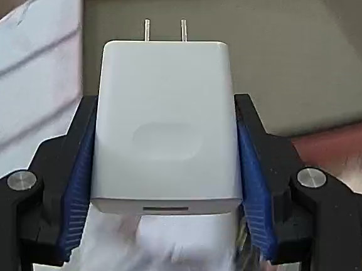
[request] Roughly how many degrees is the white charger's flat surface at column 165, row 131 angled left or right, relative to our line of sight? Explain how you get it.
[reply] Normal (right, down, forward): (0.04, -0.36, -0.93)
Result: 0 deg
